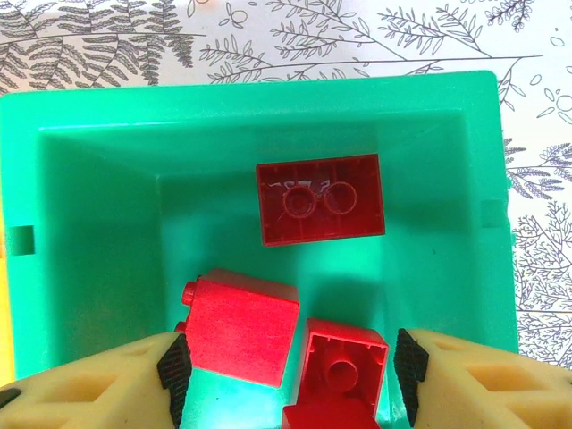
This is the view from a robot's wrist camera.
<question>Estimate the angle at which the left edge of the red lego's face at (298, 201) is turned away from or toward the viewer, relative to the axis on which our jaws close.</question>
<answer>0°</answer>
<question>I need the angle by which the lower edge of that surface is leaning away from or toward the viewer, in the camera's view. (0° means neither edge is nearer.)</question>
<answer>away by 1°</answer>
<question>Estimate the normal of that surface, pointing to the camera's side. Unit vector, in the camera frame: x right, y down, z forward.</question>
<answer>(-0.01, 0.06, -1.00)</answer>
